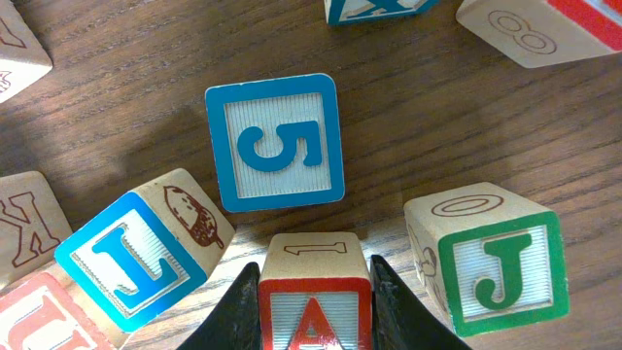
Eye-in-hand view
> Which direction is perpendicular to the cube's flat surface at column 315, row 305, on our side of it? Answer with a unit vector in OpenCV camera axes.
(-0.02, 0.10, -0.99)
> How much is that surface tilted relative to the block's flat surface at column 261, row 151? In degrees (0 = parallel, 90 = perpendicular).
6 deg
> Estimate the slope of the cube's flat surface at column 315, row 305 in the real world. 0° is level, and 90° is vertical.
6 deg
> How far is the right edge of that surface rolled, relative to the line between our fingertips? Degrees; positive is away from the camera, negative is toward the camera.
-1
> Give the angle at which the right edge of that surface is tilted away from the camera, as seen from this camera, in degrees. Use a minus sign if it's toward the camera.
-1
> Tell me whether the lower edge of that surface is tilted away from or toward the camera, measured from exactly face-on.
away from the camera
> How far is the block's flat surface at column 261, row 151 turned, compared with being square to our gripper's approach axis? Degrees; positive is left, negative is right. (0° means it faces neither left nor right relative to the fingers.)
1
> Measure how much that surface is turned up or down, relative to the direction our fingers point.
13 deg up
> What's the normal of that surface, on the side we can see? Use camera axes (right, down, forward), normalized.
(-0.01, 0.21, -0.98)
